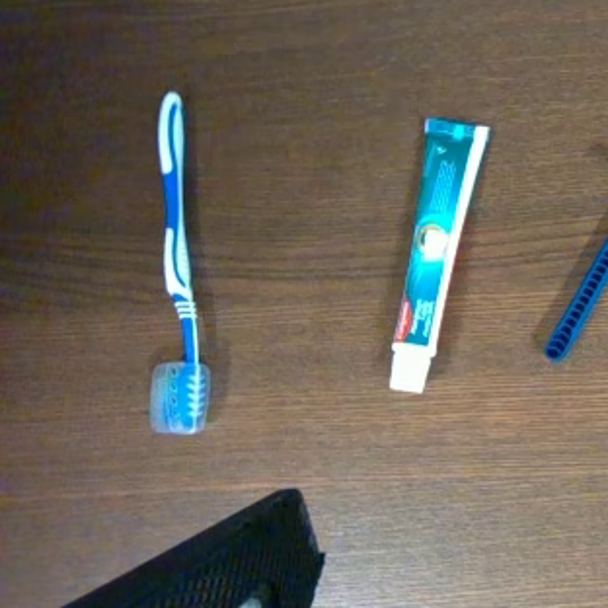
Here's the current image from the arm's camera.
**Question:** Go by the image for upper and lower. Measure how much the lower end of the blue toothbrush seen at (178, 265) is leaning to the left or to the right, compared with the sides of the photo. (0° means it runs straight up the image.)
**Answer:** 4 deg to the right

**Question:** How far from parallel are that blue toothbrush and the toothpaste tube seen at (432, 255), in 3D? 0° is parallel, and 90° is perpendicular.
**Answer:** 18 deg

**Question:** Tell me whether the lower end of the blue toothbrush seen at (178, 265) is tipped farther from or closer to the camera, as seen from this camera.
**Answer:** closer to the camera

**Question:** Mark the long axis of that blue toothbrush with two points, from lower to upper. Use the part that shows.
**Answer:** (190, 434) and (167, 91)

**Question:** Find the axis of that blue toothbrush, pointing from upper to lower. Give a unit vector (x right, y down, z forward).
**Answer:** [0.09, 0.98, -0.20]

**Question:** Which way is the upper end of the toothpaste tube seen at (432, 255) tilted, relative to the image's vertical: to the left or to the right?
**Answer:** to the right

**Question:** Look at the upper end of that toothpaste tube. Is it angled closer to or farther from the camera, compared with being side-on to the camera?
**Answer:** farther from the camera

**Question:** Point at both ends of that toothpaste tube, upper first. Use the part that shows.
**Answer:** (460, 120) and (405, 391)

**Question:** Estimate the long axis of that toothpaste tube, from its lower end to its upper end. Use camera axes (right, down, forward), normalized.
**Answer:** [0.21, -0.97, 0.14]

